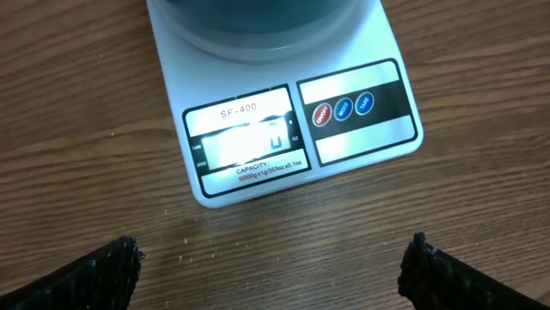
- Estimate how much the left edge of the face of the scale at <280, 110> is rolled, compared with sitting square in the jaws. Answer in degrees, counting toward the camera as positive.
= 3
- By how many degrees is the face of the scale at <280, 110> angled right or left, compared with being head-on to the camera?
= 4 degrees right
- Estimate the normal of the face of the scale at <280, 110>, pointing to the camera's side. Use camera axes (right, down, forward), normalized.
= x=0.06, y=-0.07, z=-1.00
